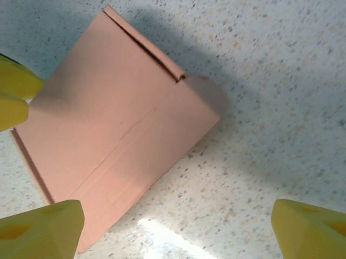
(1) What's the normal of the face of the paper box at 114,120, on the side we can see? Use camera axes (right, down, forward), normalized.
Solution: (-0.37, -0.14, -0.92)
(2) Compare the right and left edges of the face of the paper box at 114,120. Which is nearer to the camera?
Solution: the right edge
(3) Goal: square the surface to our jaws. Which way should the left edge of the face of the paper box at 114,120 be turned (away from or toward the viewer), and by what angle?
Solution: turn it toward the viewer by 21 degrees
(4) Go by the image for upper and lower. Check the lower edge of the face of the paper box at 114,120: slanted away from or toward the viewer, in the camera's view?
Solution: toward the viewer
